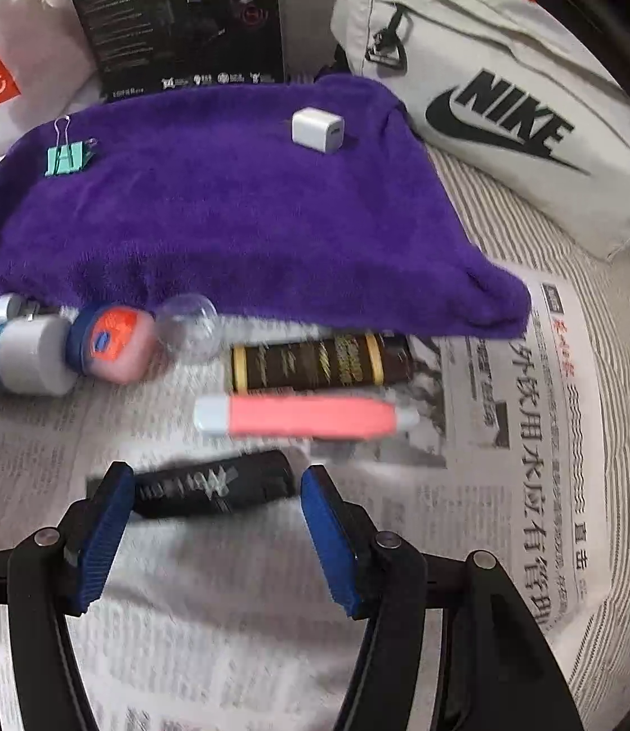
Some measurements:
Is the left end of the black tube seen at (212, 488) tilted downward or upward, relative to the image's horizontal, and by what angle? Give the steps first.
Ends: left (131, 500); right (292, 471)
Result: downward by 10°
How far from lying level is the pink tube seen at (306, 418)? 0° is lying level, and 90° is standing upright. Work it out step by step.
Ends: right (419, 417); left (193, 416)
Axis, left to right (right, down, forward): (0.99, 0.01, 0.13)
Up: (0.11, -0.49, -0.87)
Result: 0°
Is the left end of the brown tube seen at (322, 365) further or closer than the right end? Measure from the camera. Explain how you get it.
Ends: left (230, 373); right (413, 358)
Axis, right to left (right, down, forward): (-0.98, 0.08, -0.16)
Result: closer
